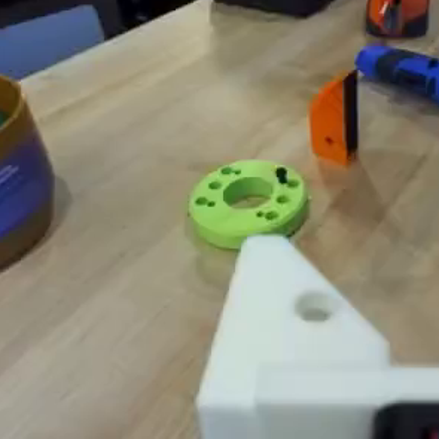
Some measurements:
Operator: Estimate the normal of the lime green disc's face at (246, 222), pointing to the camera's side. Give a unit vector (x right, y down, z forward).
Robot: x=-0.18, y=-0.73, z=-0.66
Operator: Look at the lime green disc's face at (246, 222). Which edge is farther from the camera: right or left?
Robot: The left edge.
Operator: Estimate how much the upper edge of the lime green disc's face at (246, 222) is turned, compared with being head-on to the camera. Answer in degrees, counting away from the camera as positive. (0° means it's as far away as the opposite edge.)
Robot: 47
